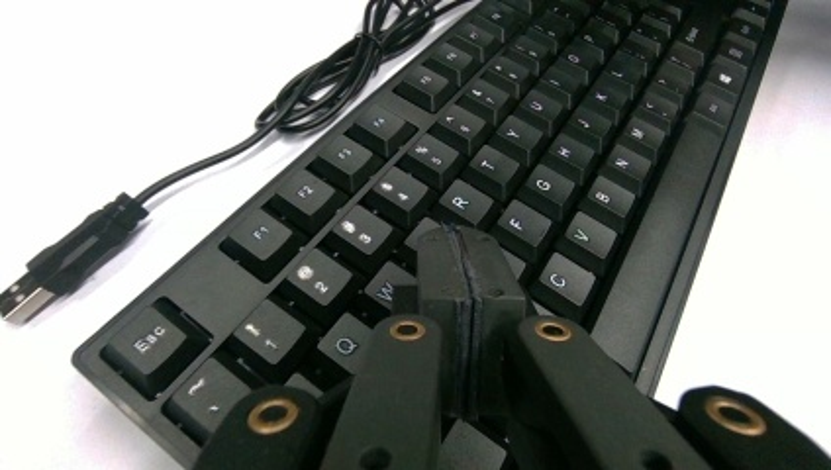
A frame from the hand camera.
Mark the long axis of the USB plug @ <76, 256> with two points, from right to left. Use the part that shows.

<137, 203> and <3, 318>

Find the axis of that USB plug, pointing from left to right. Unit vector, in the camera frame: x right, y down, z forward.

[0.57, -0.73, 0.38]

